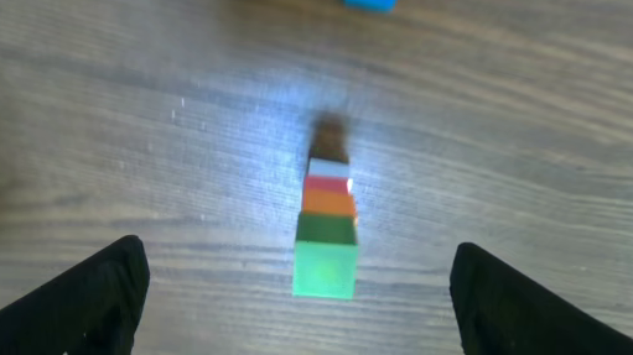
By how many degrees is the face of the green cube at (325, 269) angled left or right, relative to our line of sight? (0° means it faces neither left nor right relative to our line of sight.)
1 degree right
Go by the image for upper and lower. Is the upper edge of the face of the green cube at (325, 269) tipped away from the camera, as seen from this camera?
no
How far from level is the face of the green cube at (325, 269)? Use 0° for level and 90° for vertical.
2 degrees
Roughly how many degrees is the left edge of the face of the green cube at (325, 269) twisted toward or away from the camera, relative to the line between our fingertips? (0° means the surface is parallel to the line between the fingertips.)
2 degrees away from the camera
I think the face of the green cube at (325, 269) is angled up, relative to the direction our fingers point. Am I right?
yes
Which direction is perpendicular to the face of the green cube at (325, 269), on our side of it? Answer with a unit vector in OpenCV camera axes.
(0.00, 0.33, -0.94)
